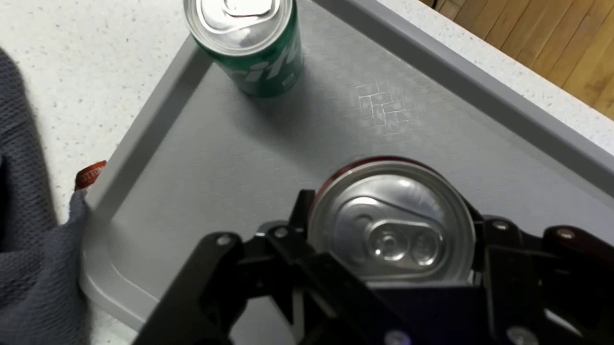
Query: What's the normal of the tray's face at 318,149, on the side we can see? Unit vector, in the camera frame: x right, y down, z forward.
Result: [0.01, 0.03, -1.00]
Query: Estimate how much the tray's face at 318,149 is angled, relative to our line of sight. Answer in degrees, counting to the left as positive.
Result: -2
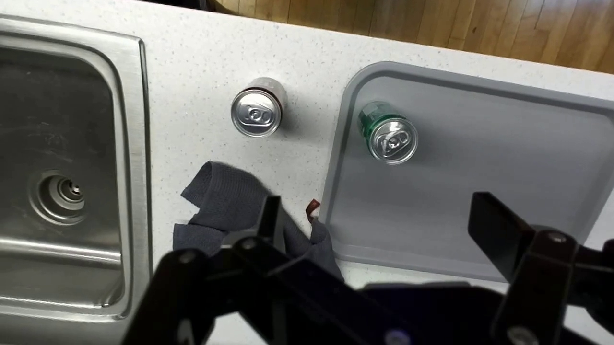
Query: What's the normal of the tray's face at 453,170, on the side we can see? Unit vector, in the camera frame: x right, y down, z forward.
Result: [0.01, 0.37, -0.93]
